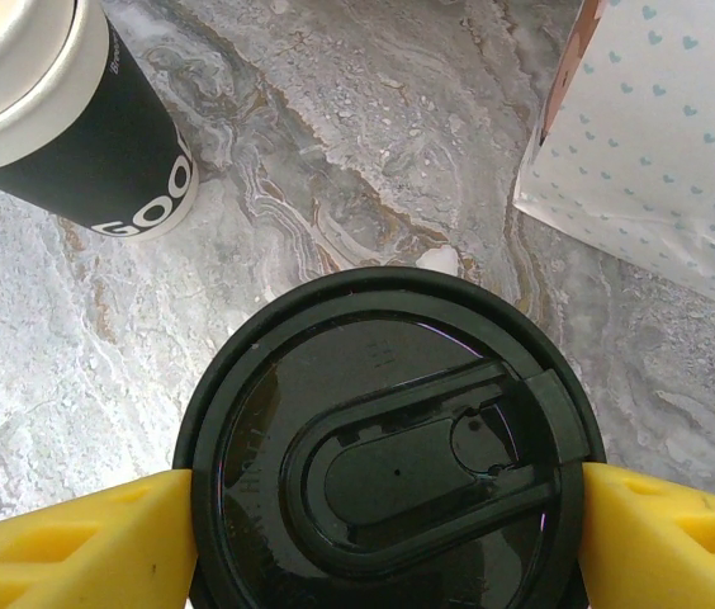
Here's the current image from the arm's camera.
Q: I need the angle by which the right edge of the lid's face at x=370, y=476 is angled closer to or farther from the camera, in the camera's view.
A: 4 deg closer to the camera
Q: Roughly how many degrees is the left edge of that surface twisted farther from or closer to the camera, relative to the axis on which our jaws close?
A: 2 deg farther from the camera
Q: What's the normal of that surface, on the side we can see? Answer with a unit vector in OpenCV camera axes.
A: x=-0.09, y=-0.35, z=-0.93
